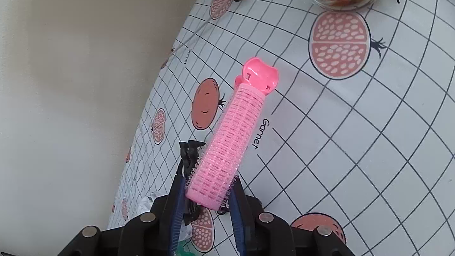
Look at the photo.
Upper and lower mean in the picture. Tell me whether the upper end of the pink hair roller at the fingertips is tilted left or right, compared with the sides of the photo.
right

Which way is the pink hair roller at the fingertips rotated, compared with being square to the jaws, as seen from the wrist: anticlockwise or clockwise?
clockwise

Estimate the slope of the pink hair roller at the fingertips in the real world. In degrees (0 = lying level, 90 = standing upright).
22 degrees

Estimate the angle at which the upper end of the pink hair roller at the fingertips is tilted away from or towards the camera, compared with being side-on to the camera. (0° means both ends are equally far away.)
away by 23 degrees

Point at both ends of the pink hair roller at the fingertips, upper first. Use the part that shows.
(263,60) and (201,205)

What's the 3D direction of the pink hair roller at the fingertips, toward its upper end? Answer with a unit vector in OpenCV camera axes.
[0.38, -0.86, 0.34]

